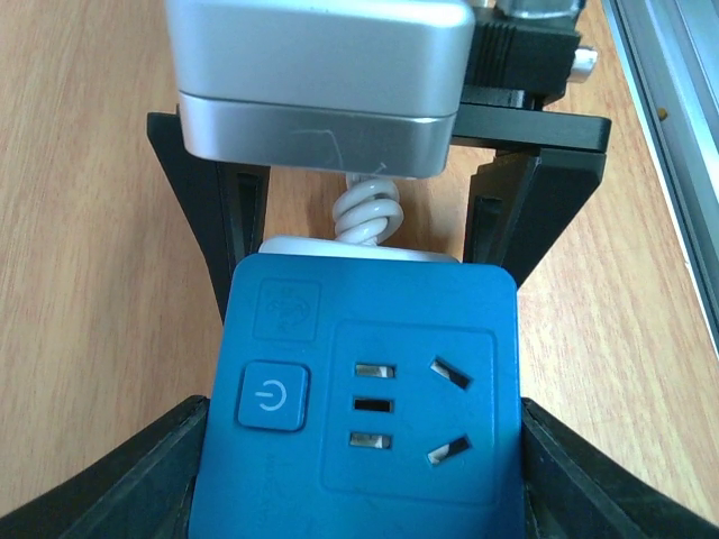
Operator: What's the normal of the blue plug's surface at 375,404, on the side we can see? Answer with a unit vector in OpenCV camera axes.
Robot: [-0.04, -0.31, -0.95]
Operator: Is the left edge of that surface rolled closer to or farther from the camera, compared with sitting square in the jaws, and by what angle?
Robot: Farther from the camera by 2°.
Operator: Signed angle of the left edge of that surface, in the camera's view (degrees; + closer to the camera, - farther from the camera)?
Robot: 0
